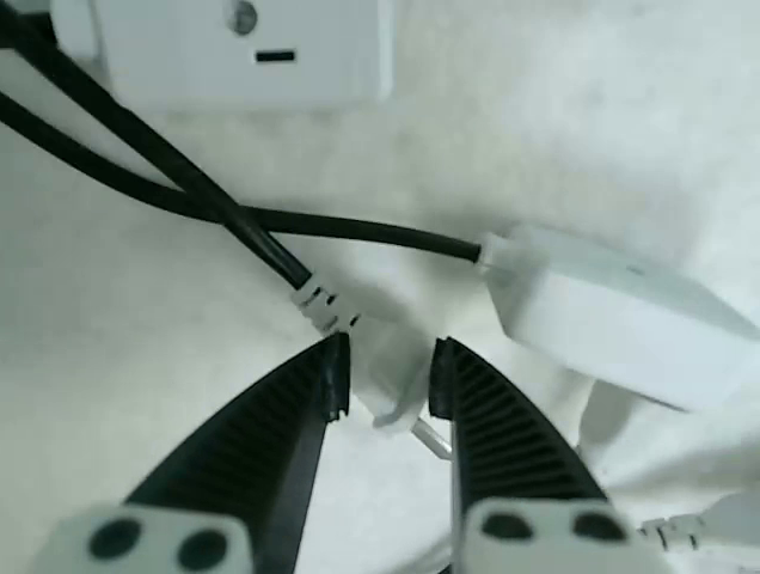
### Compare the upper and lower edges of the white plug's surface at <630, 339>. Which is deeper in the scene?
The lower edge

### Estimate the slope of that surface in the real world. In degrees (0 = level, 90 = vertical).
3°

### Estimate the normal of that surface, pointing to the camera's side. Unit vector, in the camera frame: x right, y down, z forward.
x=0.01, y=0.38, z=-0.92

